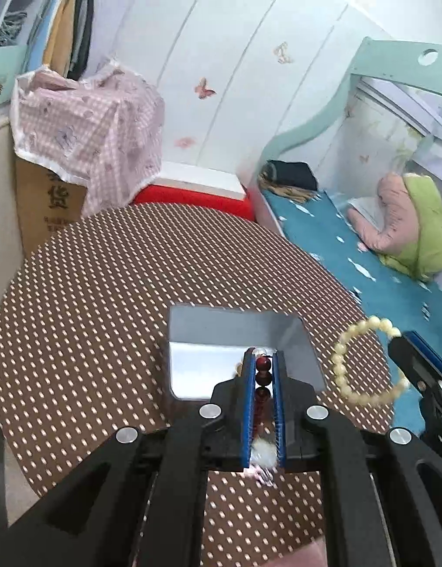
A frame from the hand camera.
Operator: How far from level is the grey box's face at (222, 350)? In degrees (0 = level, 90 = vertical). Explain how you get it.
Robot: Normal (right, down, forward): x=0.26, y=-0.73, z=-0.64
Up: x=0.27, y=-0.71, z=-0.65
Result: 1 deg
